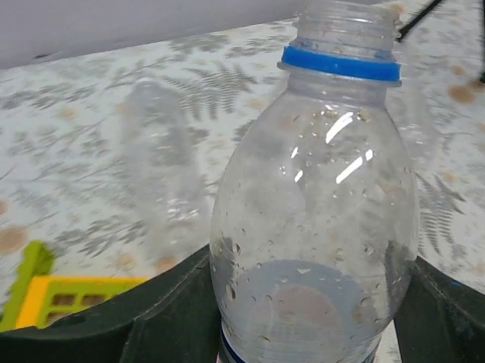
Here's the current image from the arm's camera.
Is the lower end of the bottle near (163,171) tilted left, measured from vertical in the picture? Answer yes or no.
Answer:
No
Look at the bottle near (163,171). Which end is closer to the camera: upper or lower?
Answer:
Lower
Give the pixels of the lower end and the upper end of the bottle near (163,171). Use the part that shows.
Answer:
(181,259) and (144,77)
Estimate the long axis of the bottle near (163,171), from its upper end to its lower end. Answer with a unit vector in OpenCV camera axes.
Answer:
[0.25, 0.79, -0.56]
